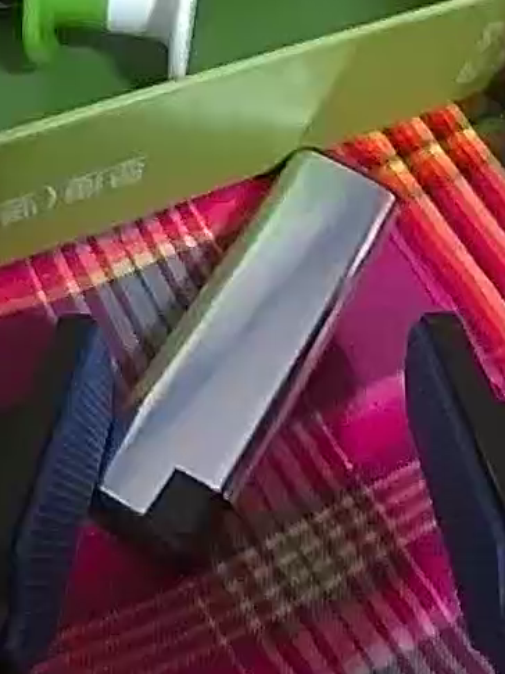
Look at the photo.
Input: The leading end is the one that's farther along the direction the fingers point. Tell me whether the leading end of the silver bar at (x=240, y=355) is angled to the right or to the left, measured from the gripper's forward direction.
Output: to the right
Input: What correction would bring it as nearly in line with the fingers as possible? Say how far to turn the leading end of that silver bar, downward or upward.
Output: turn it downward by 30 degrees
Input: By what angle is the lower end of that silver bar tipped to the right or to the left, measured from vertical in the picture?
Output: to the left by 31 degrees
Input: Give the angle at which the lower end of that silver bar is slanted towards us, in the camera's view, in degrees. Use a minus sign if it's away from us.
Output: 27
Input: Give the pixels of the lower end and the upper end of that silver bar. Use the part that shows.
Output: (x=127, y=538) and (x=349, y=167)
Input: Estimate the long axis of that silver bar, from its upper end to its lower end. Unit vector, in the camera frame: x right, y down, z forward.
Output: x=-0.45, y=0.77, z=-0.45
